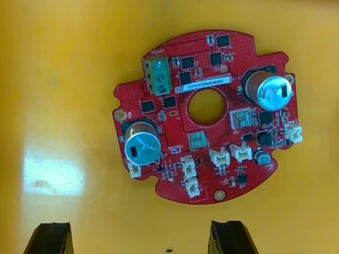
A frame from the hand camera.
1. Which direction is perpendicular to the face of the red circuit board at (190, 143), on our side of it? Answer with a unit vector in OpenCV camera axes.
x=0.16, y=0.38, z=-0.91
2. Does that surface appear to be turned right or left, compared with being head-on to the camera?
Right.
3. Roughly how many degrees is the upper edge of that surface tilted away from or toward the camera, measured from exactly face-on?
Toward the camera by 26°.
